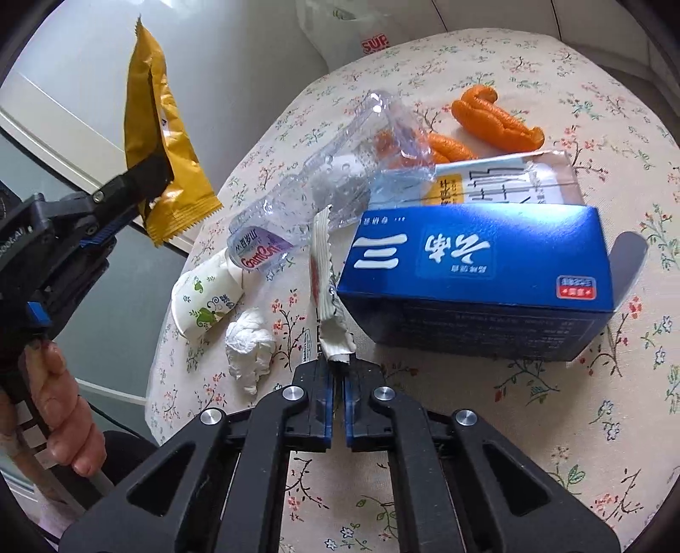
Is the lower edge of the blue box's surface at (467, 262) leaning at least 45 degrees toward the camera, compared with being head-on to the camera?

No

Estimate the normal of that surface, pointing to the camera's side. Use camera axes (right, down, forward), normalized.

x=-0.53, y=-0.39, z=-0.75

